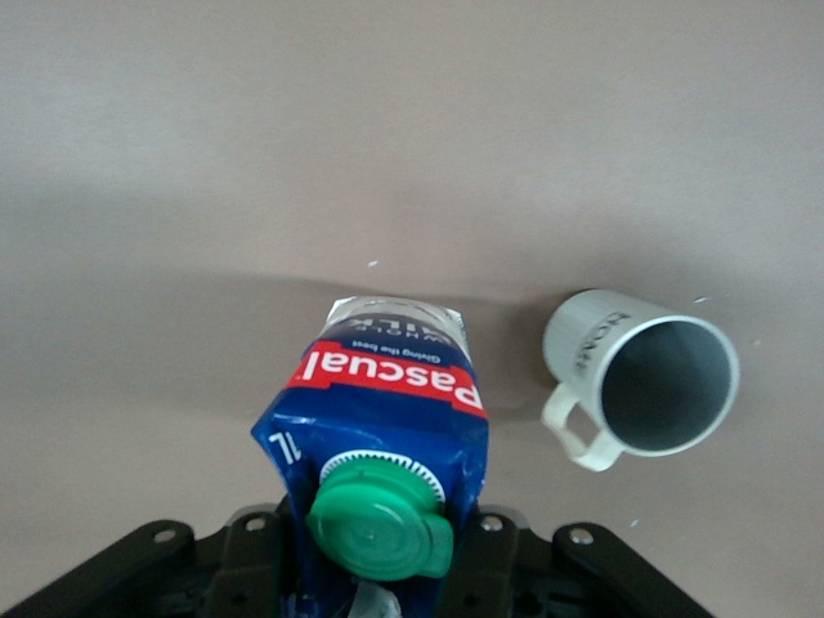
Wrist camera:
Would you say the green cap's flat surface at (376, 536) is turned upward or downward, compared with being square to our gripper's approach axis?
downward
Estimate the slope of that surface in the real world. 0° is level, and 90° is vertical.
12°
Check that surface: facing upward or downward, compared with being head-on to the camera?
downward
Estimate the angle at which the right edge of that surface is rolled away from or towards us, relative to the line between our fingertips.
6° towards us
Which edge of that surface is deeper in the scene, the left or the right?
the left edge
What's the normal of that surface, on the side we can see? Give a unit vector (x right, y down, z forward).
[-0.11, 0.31, -0.95]
